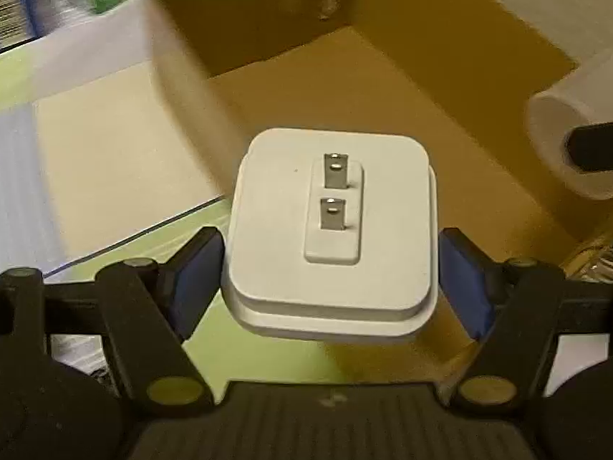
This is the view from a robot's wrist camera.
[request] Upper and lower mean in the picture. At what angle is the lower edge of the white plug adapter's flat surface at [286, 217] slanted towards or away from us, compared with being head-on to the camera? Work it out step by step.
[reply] Normal (right, down, forward): x=-0.02, y=-0.42, z=-0.91
Result: towards by 26 deg
